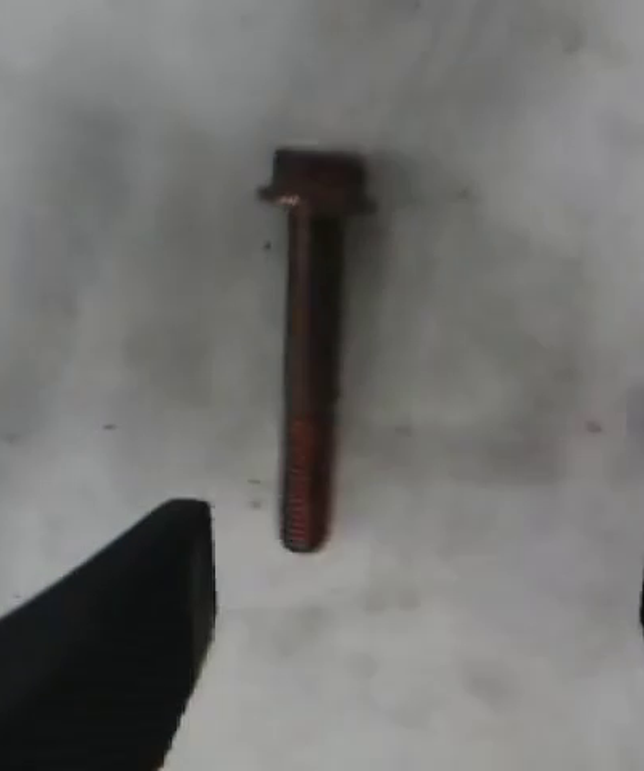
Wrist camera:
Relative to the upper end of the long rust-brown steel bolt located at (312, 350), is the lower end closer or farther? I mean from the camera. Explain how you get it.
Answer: Ends: lower (301, 551); upper (323, 150)
Axis, upper to lower (right, down, forward): (-0.05, 0.95, 0.29)
Result: farther
